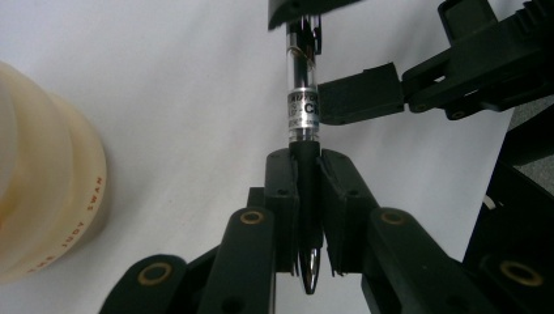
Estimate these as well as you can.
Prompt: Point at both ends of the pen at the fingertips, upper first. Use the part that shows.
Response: (x=298, y=18) and (x=313, y=293)

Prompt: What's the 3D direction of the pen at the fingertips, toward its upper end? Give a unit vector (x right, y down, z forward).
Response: (-0.05, -1.00, 0.05)

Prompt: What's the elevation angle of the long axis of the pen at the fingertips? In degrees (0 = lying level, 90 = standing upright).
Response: 8°.

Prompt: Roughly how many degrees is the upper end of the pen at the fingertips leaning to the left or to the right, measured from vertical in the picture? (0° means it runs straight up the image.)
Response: To the left by 3°.

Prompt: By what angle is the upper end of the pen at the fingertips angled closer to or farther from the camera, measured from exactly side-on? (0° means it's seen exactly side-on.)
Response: Farther from the camera by 4°.

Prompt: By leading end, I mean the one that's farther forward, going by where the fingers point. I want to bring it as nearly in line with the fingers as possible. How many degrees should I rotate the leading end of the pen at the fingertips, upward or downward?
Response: Turn it downward by 69°.

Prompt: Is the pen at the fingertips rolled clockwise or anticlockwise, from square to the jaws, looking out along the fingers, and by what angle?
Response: Anticlockwise by 3°.

